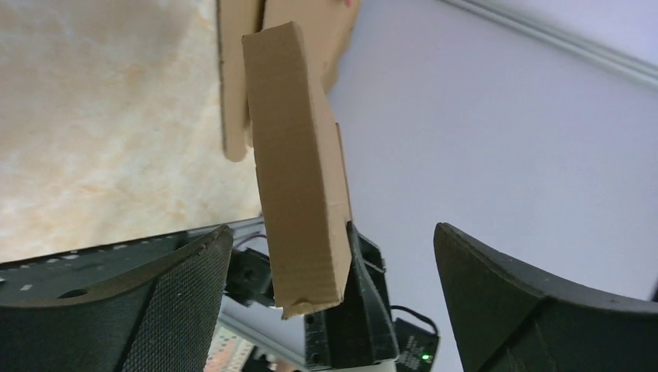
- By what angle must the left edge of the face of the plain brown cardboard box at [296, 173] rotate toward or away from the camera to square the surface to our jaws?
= Turn it toward the camera by 8°.
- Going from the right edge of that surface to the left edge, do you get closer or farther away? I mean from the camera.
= Farther away.
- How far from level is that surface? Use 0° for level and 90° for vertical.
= 89°.
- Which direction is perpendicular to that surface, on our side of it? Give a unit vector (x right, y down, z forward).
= x=-0.15, y=-0.01, z=-0.99
